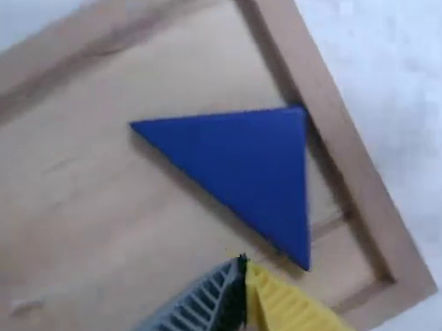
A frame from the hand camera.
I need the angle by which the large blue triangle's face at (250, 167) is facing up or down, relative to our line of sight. Down by 4°.
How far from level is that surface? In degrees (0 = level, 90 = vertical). 1°.
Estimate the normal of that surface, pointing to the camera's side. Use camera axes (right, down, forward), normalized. (-0.05, 0.07, -1.00)
